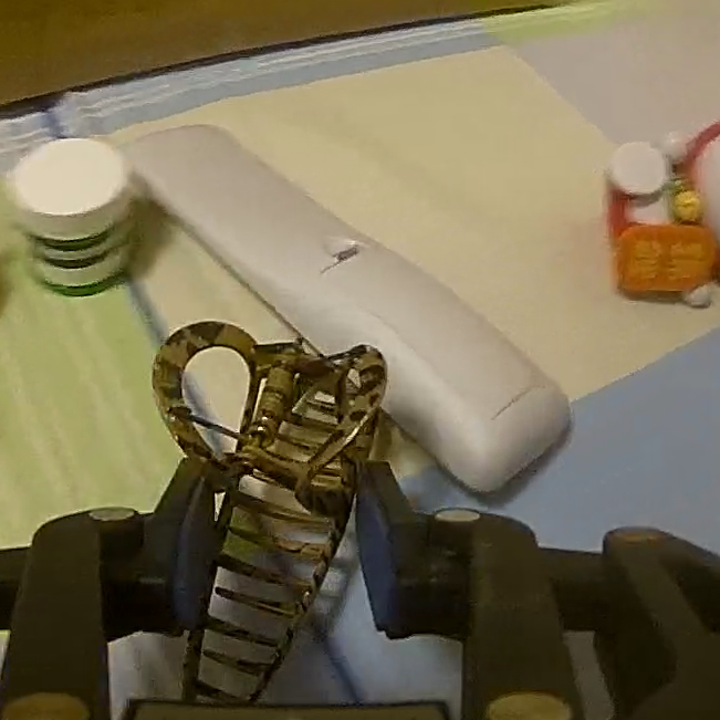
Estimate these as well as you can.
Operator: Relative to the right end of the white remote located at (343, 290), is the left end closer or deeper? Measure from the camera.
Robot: Deeper
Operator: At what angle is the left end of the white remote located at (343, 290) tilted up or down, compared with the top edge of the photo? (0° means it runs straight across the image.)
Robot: Up by 39 degrees
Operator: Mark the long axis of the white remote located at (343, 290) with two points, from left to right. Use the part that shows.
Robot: (140, 126) and (545, 455)
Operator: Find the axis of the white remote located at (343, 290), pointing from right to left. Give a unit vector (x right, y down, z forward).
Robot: (-0.70, -0.60, 0.39)
